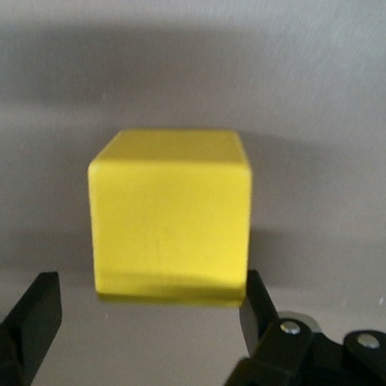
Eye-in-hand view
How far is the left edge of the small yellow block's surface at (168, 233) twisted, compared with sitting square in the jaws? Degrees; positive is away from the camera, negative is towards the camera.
4

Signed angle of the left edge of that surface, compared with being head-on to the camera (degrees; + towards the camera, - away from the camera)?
-5

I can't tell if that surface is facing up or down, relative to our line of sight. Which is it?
down

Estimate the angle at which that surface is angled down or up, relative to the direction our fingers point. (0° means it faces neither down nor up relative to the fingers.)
5° down

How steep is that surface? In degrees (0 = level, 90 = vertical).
3°

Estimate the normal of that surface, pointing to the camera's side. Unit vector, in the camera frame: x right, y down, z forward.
[-0.02, 0.32, -0.95]

